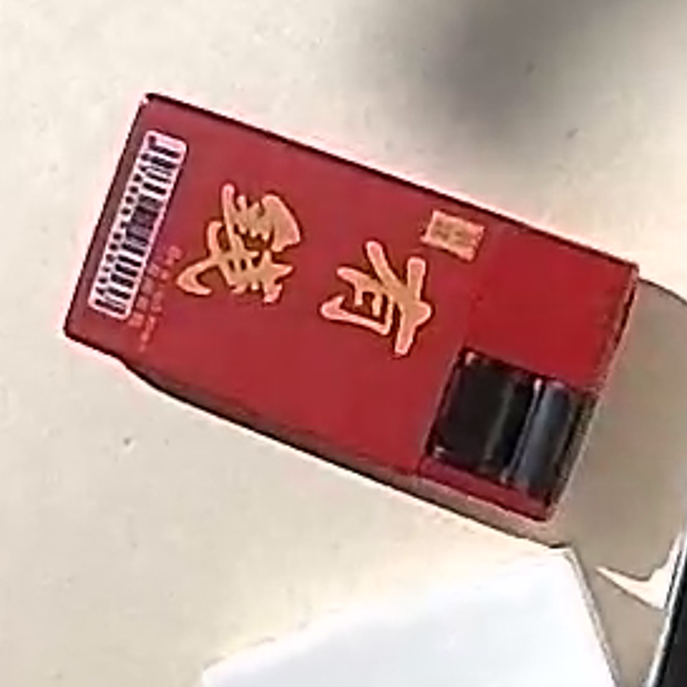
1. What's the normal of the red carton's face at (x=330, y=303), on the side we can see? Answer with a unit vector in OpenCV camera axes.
x=-0.28, y=-0.01, z=-0.96
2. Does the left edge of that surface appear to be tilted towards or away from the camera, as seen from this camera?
Away from the camera.
